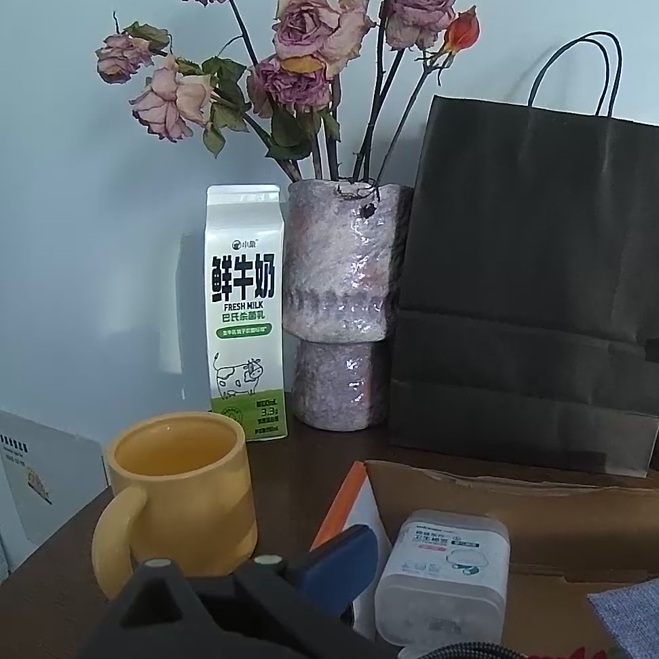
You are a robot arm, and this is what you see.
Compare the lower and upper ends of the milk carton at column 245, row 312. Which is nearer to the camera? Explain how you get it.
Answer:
Ends: lower column 250, row 441; upper column 253, row 184
Axis, upper to lower (right, down, forward): x=-0.03, y=0.98, z=0.19
Result: Upper.
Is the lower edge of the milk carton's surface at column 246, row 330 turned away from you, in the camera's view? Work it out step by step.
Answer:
Normal (right, down, forward): x=0.28, y=0.20, z=-0.94
Result: Yes.
